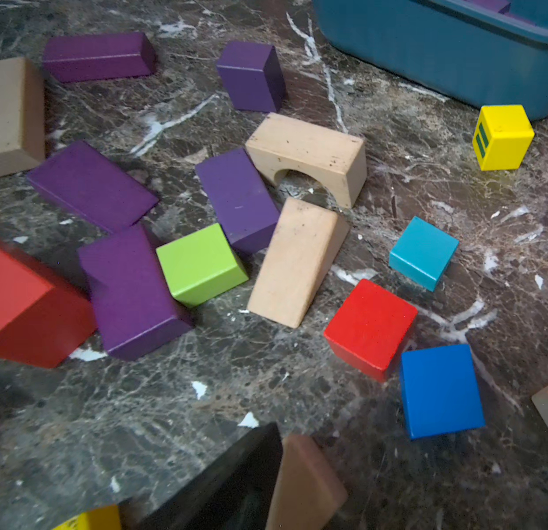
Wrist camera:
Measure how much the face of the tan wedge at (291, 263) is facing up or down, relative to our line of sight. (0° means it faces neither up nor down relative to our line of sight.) up by 11 degrees
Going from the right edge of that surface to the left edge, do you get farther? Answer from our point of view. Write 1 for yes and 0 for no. 1
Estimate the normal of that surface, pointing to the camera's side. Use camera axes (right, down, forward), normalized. [-0.51, -0.16, -0.84]
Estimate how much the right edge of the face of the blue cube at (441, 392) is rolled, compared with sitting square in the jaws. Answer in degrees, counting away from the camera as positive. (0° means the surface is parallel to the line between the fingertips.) 5
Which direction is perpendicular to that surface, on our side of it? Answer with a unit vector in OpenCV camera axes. [-0.31, -0.48, -0.82]
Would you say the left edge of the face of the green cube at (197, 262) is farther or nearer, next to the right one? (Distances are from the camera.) farther
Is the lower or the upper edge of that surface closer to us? the lower edge
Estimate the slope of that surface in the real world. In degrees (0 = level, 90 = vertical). 2 degrees
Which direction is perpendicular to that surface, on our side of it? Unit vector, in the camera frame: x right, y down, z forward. [-0.32, -0.46, -0.83]
